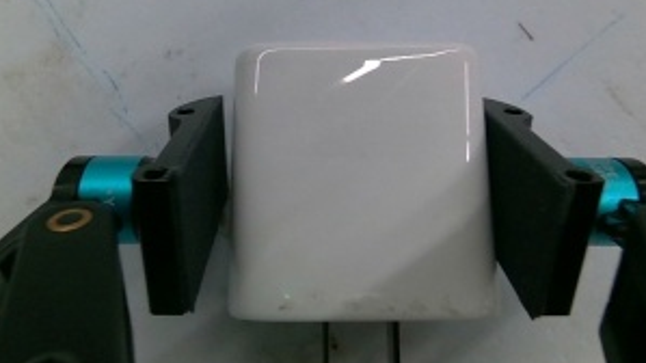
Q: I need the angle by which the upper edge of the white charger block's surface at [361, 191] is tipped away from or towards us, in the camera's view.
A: away from us by 1°
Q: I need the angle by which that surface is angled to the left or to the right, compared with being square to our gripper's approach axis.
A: 0°
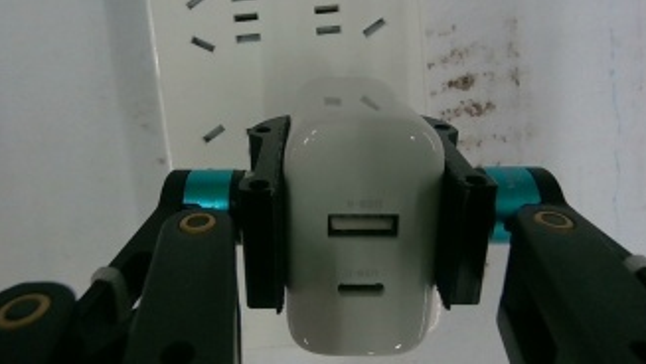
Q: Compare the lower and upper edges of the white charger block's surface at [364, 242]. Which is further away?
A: the lower edge
